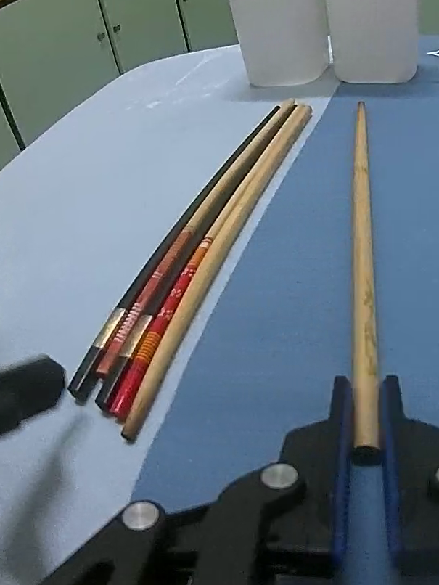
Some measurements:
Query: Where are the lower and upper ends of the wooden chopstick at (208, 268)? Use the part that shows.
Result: (126, 438) and (307, 105)
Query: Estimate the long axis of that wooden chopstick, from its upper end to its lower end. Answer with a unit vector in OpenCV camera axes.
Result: x=-0.37, y=0.73, z=-0.58
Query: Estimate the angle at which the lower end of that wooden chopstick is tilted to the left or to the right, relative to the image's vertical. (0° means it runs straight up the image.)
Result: Left by 29°.
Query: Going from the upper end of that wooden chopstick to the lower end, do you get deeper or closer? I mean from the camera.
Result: Closer.
